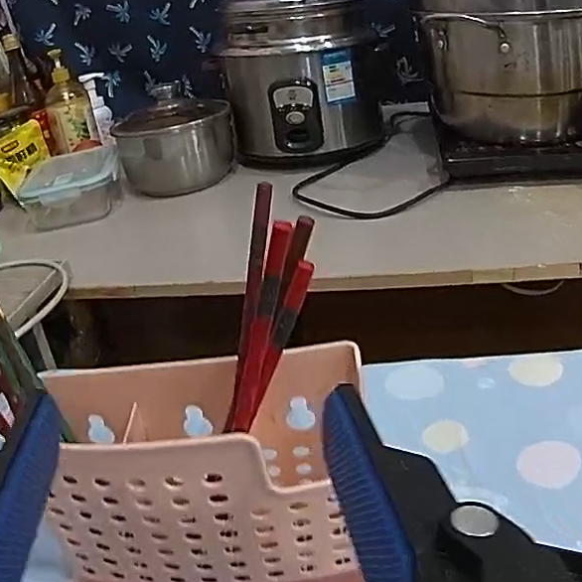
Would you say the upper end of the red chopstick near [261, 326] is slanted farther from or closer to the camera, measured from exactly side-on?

closer

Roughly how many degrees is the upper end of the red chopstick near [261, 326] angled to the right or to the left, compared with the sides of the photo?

13 degrees right

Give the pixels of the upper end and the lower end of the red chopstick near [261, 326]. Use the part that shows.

[284, 221] and [237, 431]

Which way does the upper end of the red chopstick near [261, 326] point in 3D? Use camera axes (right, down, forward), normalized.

(0.20, -0.84, -0.51)

